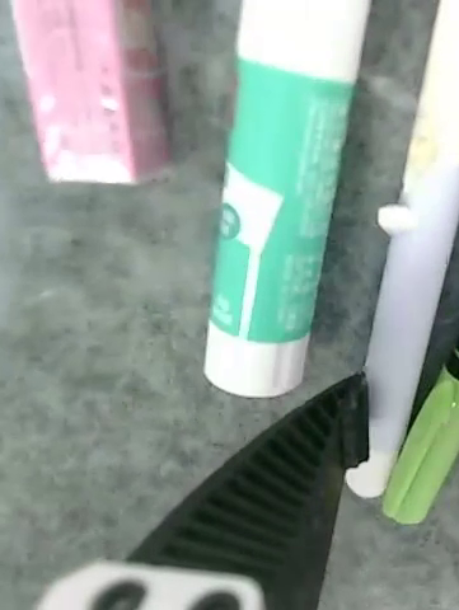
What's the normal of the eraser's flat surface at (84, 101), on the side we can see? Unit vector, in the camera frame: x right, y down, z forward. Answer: [-0.21, 0.37, -0.90]
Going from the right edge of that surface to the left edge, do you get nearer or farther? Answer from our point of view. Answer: farther
